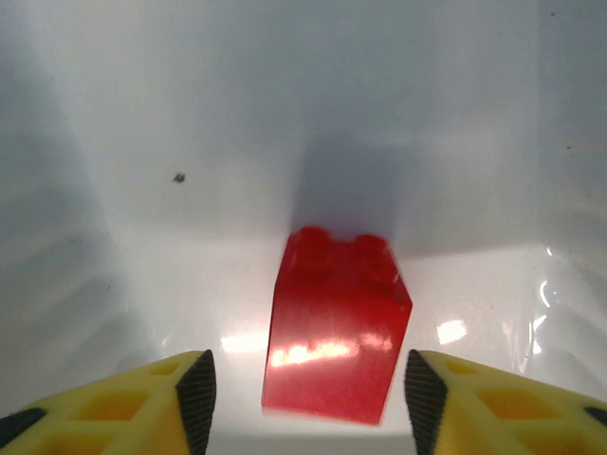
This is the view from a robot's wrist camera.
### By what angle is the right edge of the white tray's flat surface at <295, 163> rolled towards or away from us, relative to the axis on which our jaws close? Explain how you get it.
Normal (right, down, forward): x=-0.11, y=0.35, z=-0.93
Line between the fingertips: x=1.00, y=-0.01, z=-0.01
Result: 6° towards us

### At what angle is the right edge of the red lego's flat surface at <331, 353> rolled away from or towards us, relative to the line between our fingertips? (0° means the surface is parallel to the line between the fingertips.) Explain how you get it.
Normal (right, down, forward): x=-0.08, y=0.34, z=-0.94
Line between the fingertips: x=1.00, y=-0.01, z=-0.01
Result: 4° towards us

